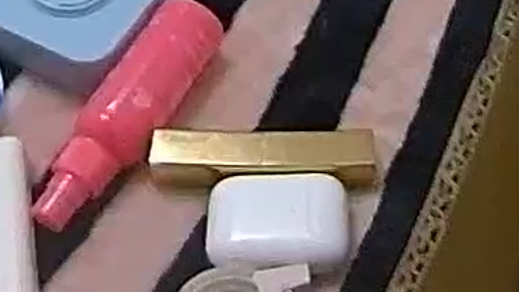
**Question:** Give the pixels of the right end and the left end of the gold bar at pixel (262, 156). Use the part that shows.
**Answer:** (379, 147) and (145, 158)

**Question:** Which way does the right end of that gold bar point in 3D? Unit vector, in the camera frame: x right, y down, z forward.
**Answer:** [1.00, -0.04, 0.01]

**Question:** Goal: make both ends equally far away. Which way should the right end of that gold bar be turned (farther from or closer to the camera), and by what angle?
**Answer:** Turn it 1° closer to the camera.

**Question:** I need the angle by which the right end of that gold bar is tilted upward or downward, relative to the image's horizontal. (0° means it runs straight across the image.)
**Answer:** 3° up.

